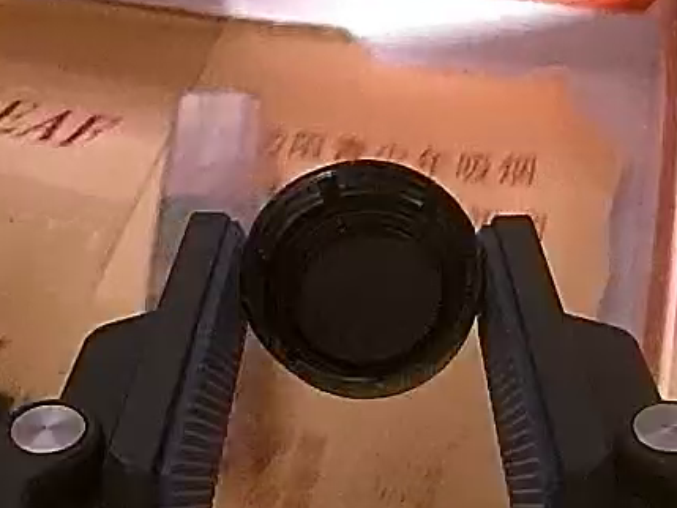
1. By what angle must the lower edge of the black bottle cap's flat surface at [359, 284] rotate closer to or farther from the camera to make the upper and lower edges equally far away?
turn it 3° farther from the camera
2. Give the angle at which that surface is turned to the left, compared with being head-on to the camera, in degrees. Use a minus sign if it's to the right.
6
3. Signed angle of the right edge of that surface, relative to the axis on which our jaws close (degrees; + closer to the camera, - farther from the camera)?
5
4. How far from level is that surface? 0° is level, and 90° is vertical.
25°
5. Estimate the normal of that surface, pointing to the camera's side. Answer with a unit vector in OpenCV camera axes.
(-0.12, -0.08, -0.99)
